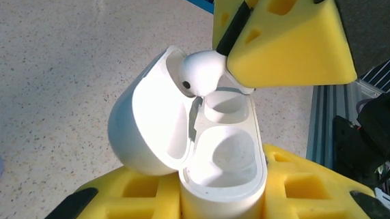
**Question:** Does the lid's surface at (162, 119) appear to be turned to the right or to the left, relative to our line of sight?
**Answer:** right

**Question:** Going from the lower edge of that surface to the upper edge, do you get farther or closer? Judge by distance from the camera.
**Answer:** farther

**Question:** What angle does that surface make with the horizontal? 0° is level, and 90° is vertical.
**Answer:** 40 deg

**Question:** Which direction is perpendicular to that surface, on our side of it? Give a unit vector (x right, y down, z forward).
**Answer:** x=0.82, y=-0.46, z=-0.34

